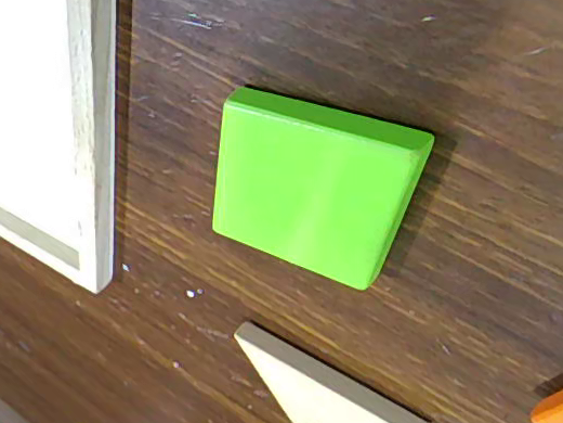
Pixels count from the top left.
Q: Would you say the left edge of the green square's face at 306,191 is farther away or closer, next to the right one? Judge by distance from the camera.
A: farther away
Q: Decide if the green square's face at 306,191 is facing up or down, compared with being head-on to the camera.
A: down
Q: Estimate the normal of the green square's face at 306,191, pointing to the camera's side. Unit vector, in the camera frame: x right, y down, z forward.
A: [-0.47, 0.57, -0.68]
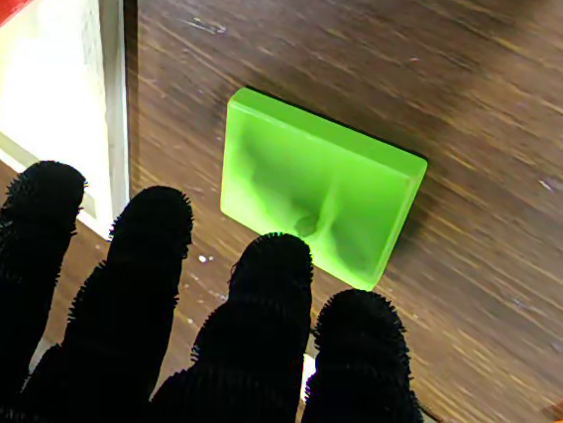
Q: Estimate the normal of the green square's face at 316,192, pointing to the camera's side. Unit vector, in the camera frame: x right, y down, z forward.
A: [-0.50, 0.63, -0.60]
